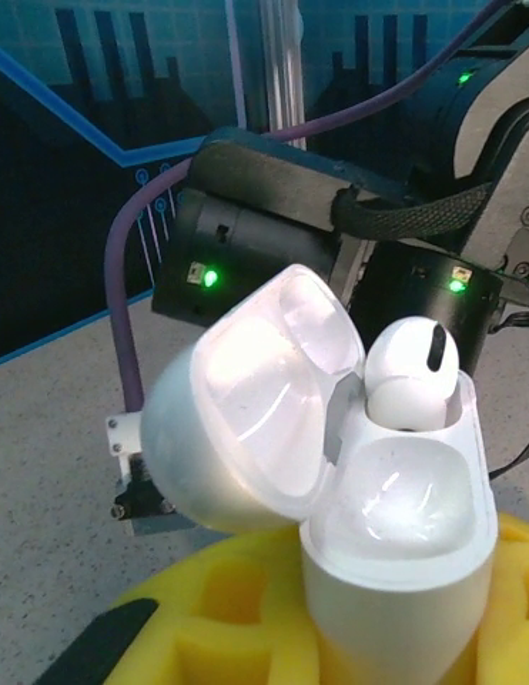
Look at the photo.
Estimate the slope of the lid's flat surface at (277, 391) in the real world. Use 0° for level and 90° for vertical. 55°
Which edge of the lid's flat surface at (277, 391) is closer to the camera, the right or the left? the left edge
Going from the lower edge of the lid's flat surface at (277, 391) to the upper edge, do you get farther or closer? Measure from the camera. farther
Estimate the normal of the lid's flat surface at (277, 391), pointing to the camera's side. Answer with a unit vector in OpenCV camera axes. [0.74, -0.49, -0.46]
